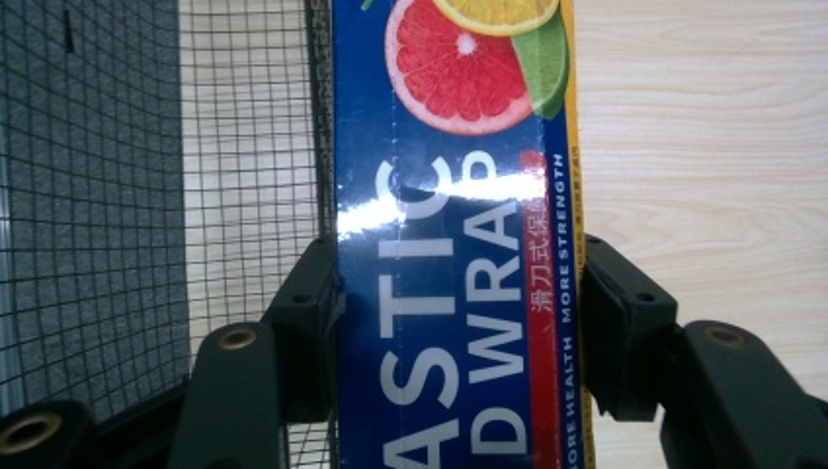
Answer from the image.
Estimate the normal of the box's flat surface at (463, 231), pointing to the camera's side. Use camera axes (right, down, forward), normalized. (-0.02, -0.10, -1.00)
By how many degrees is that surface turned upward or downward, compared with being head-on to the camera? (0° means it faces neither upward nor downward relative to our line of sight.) 6 degrees up
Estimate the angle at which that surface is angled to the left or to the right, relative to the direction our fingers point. 1 degree left
